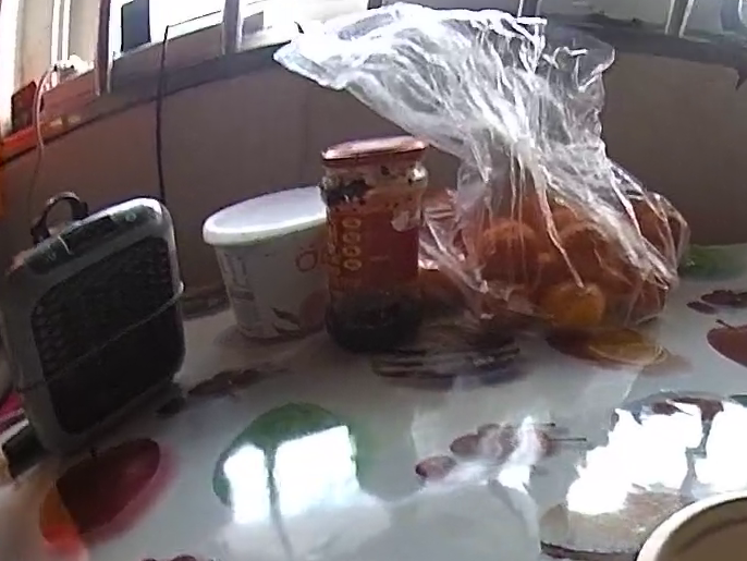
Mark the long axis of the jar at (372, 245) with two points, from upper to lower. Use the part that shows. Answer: (375, 138) and (375, 353)
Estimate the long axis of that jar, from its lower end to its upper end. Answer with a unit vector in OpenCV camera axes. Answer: [-0.07, -0.94, -0.33]
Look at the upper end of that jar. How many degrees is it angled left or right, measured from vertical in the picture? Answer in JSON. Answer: {"direction": "none", "degrees": 0}
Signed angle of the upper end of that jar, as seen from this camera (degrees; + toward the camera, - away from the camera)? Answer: 17
